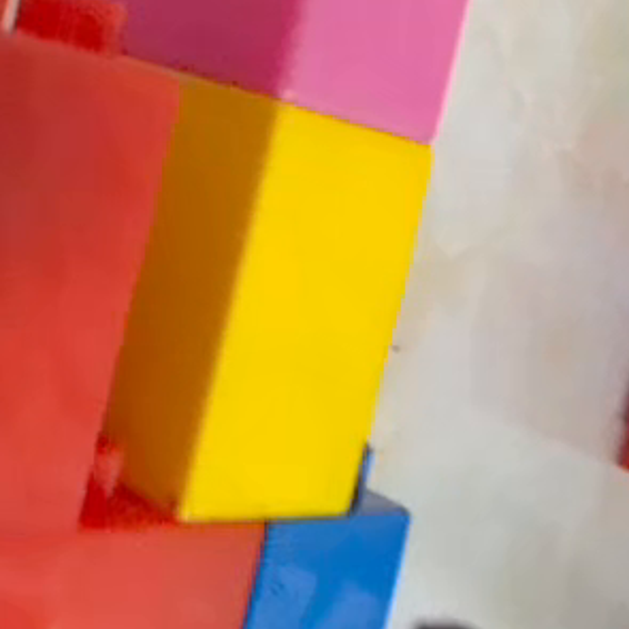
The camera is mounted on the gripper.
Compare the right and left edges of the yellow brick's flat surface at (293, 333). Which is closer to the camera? the left edge
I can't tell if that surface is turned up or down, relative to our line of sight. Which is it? down
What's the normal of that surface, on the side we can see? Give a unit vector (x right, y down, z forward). [0.83, 0.29, -0.48]
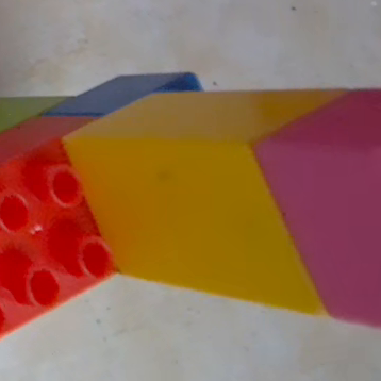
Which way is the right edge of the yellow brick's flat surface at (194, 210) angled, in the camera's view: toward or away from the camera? toward the camera
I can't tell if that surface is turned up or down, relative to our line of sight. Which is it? down
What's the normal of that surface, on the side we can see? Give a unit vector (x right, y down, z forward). [-0.53, 0.35, -0.77]
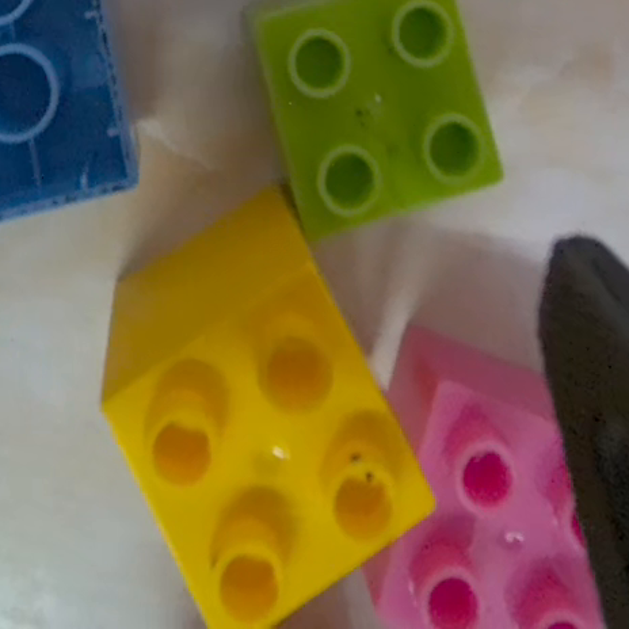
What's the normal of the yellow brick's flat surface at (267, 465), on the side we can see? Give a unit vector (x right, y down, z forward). [0.14, 0.40, -0.91]
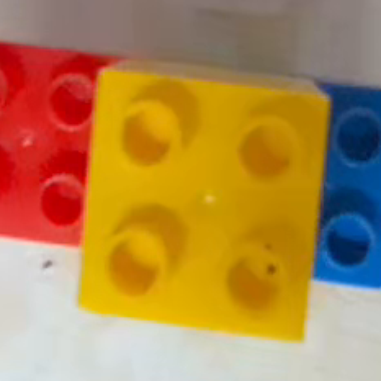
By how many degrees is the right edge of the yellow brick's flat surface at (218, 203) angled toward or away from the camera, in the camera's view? 2 degrees away from the camera
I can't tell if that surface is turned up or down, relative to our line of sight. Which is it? down
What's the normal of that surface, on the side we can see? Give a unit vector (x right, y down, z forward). [0.00, 0.17, -0.99]
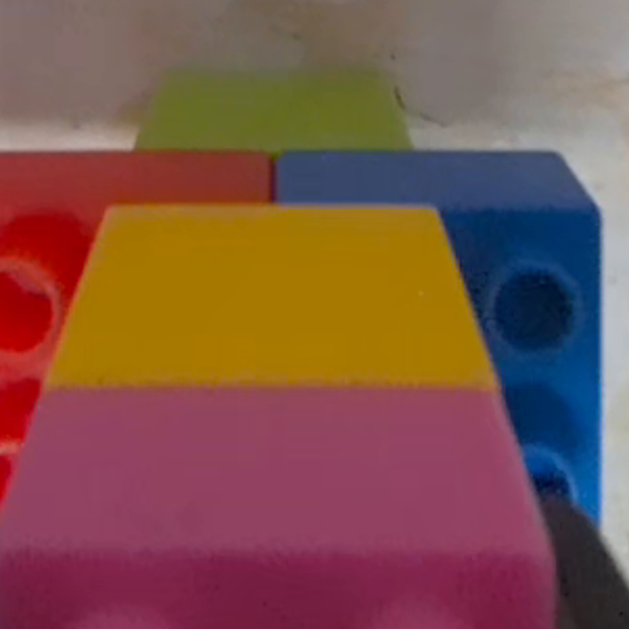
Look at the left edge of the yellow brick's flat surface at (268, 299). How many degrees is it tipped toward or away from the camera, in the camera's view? 4 degrees toward the camera
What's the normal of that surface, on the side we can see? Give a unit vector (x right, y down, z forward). [0.03, -0.91, -0.41]
